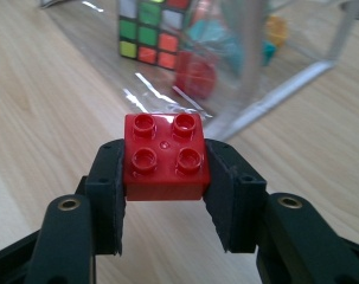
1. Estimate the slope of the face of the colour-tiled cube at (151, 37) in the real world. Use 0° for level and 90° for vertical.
90 deg
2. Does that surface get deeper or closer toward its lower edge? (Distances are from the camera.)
deeper
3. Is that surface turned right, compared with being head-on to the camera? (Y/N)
N
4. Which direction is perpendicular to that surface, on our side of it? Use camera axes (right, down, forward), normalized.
x=-0.27, y=0.75, z=-0.60
